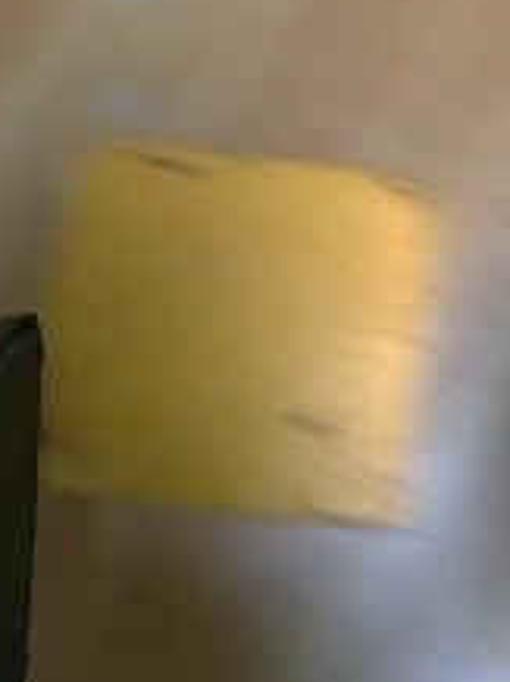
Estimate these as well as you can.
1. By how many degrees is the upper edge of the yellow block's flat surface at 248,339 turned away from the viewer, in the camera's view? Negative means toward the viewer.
6
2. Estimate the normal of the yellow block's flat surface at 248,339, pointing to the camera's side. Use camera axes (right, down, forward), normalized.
[0.02, -0.11, -0.99]
